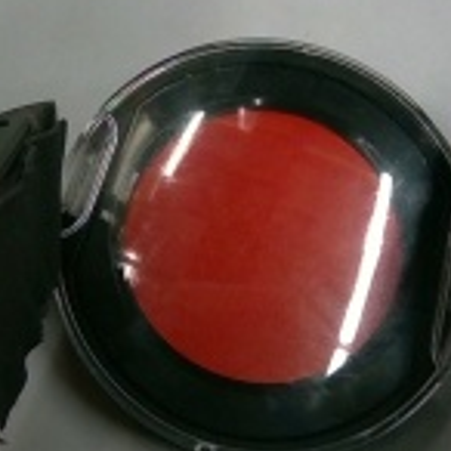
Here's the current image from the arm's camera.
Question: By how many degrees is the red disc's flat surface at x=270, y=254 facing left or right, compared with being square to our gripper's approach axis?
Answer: 3° right.

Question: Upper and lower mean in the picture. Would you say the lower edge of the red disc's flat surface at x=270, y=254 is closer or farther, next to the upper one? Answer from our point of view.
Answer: Closer.

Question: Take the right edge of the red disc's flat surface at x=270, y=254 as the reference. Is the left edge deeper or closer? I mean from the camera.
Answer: Closer.

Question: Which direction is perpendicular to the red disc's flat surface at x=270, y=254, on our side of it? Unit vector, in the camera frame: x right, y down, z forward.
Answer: (0.08, -0.22, -0.97)

